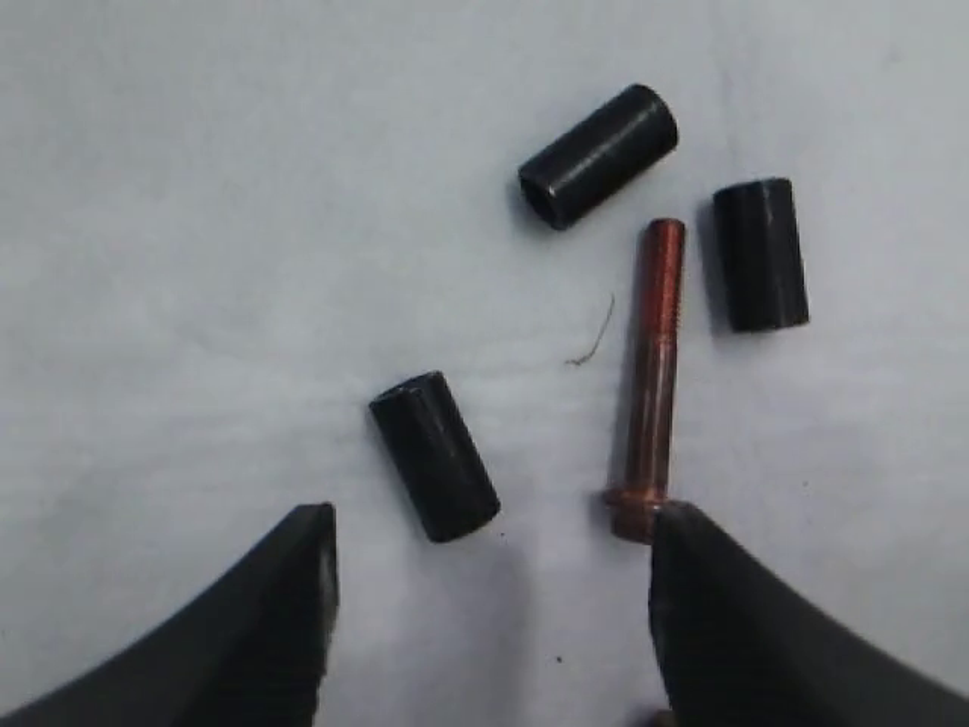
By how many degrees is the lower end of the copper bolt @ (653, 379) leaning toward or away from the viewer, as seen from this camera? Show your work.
Ends: lower (640, 542); upper (667, 219)
Axis, upper to lower (right, down, forward): x=-0.09, y=1.00, z=0.00
Result: 0°.

